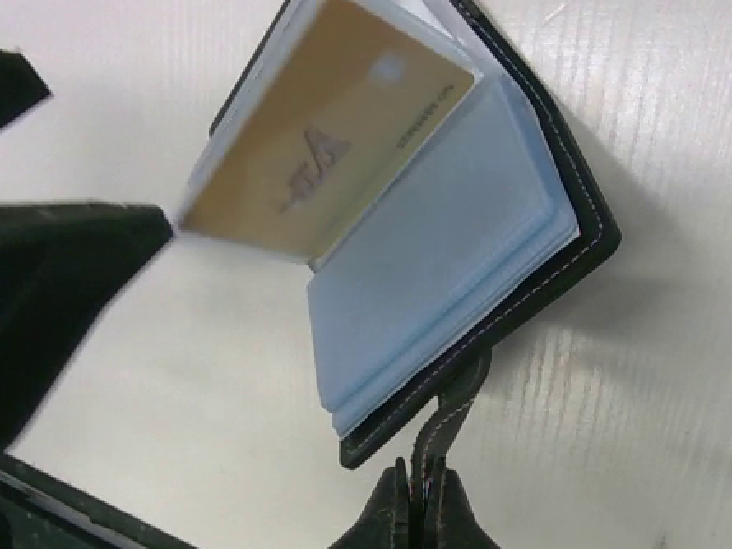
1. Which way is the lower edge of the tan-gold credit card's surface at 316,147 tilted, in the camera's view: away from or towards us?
away
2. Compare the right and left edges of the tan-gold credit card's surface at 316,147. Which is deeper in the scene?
right
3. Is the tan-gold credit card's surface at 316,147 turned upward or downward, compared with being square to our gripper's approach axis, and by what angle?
14° down
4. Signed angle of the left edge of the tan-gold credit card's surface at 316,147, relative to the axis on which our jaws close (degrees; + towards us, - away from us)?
17
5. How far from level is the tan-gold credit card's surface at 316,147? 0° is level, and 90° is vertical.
65°
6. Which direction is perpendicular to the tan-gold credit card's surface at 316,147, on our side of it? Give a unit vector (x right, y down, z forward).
[0.24, 0.76, -0.60]
